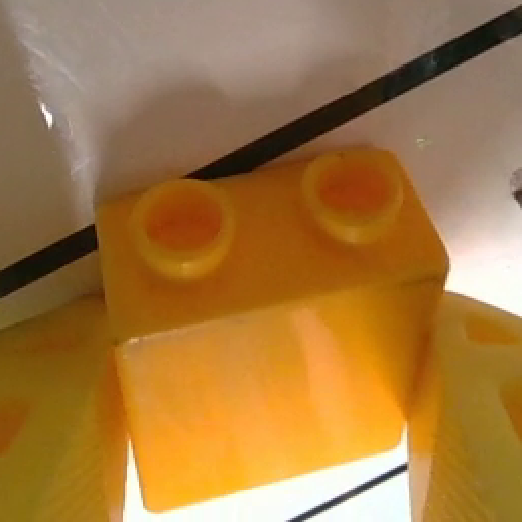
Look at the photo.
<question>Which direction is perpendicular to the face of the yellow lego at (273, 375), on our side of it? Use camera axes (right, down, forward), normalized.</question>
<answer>(0.22, 0.74, -0.63)</answer>
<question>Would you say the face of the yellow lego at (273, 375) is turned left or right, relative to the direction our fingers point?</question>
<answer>right</answer>
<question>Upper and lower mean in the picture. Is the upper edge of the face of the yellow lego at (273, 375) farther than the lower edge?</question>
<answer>no</answer>
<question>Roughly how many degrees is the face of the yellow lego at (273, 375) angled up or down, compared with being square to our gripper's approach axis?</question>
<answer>down by 8°</answer>
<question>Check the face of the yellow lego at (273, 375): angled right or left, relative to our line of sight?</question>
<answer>right</answer>
